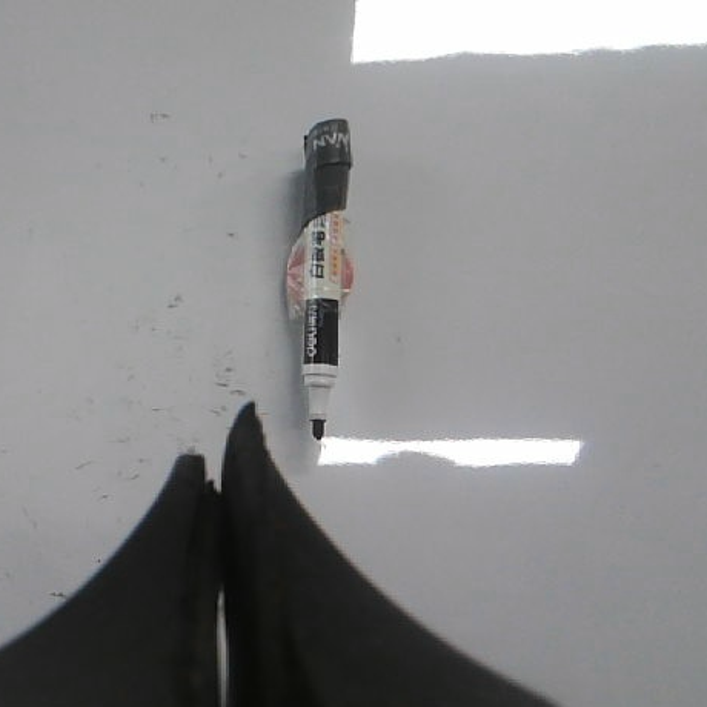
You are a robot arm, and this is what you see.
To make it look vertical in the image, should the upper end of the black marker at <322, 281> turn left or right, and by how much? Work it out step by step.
Ends: upper <326, 119>; lower <319, 438>
Result: Turn it 1 degree left
